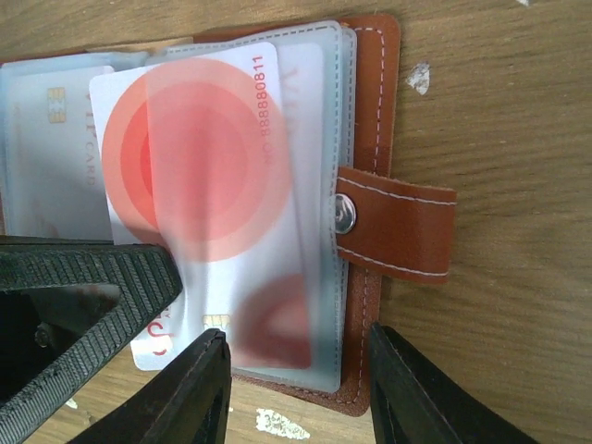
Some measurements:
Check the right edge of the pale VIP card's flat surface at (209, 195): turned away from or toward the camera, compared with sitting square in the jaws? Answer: Toward
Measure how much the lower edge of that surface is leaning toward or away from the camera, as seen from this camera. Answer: Away by 5°
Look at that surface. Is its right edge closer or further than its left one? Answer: Closer
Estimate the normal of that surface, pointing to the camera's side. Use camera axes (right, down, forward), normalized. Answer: x=-0.30, y=0.14, z=-0.94
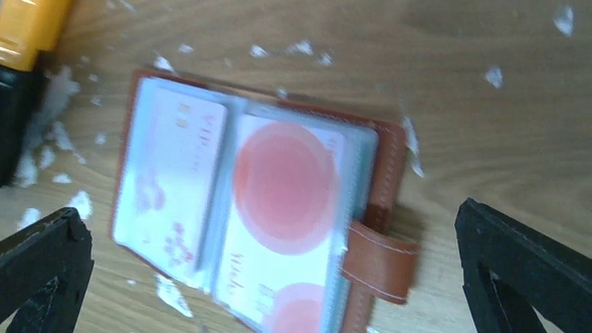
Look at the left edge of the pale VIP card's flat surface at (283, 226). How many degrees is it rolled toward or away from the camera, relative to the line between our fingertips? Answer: Away by 38°
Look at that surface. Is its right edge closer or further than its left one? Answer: Closer
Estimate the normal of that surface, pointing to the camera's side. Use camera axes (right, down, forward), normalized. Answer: x=-0.57, y=0.06, z=-0.82
